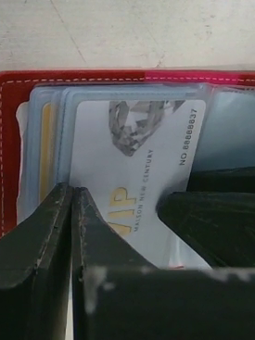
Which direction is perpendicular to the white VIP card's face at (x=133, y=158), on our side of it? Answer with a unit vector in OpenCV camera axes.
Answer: x=0.42, y=0.43, z=-0.80
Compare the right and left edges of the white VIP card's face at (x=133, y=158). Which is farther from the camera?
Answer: Right
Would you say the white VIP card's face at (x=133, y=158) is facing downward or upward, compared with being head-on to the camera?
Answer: Down
